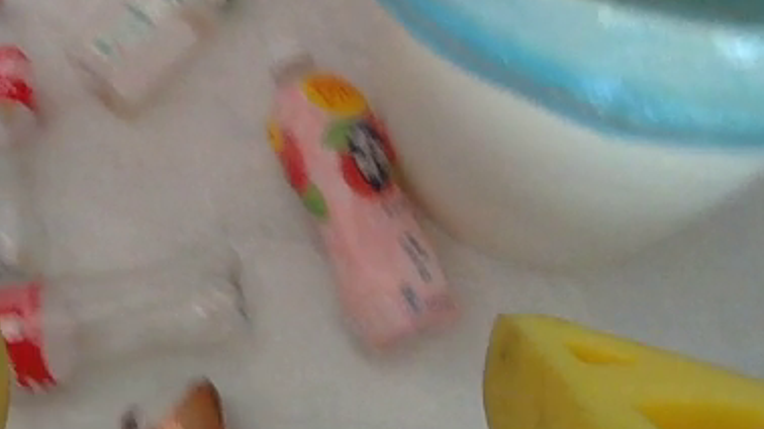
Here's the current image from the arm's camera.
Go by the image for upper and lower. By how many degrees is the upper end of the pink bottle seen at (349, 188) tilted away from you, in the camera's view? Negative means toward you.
19
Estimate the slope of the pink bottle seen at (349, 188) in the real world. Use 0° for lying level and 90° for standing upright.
2°
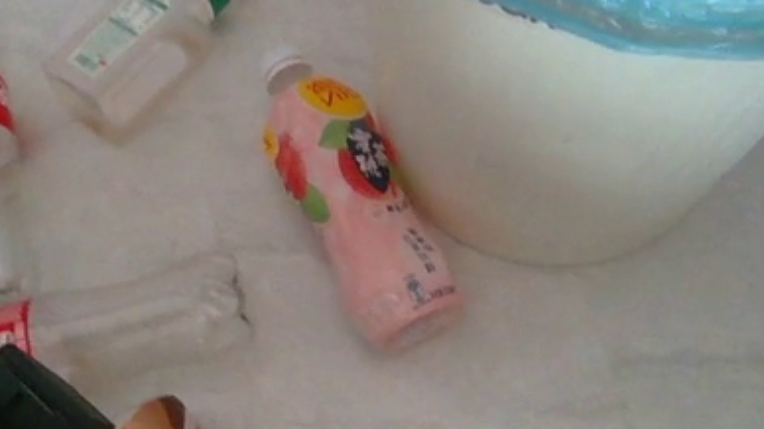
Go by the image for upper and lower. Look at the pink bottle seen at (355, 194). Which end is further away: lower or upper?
upper
